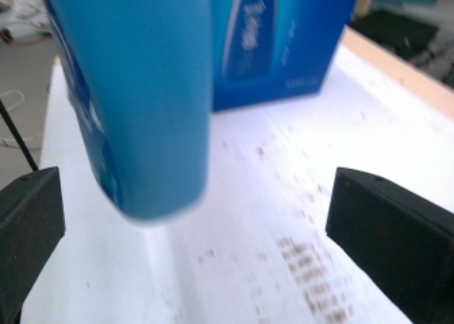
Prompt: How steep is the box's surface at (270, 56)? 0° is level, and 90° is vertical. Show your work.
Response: Normal (right, down, forward): x=0.33, y=0.71, z=-0.62
Up: x=0.09, y=-0.69, z=-0.72
Result: 89 degrees

